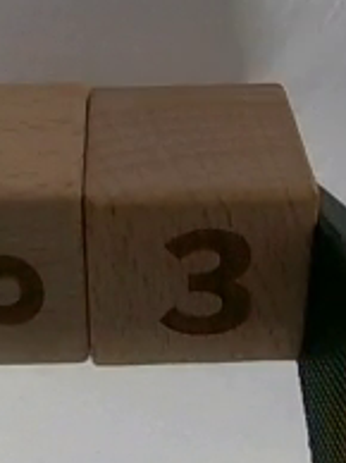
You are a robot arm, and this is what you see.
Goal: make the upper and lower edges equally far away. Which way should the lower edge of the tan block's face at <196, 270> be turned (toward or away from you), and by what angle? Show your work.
Normal (right, down, forward): (0.09, 0.57, -0.82)
Result: Turn it toward me by 37°.
